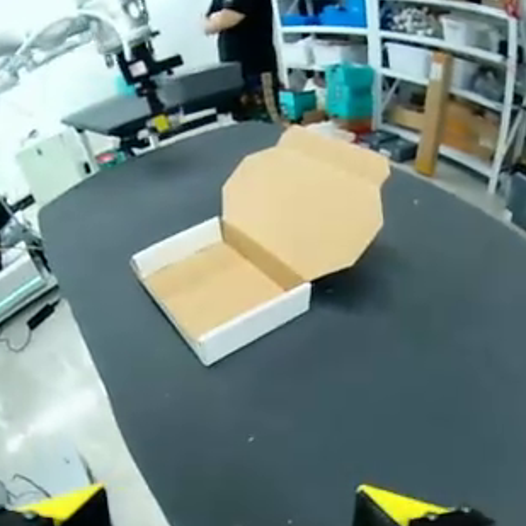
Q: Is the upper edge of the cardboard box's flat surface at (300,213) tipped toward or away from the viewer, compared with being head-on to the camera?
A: Away.
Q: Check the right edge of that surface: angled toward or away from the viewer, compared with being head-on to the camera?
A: Toward.
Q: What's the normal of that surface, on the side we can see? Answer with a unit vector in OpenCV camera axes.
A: [-0.56, -0.36, -0.75]
